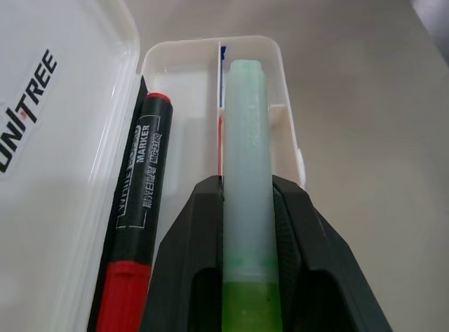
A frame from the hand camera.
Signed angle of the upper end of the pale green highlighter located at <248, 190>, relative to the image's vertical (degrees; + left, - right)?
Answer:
3
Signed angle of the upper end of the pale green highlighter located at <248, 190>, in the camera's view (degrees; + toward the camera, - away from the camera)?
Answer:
-31
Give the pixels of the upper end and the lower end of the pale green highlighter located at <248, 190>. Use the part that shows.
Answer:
<241, 59> and <255, 331>
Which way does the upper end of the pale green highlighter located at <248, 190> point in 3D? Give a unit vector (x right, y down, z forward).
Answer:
x=0.00, y=-0.87, z=0.49
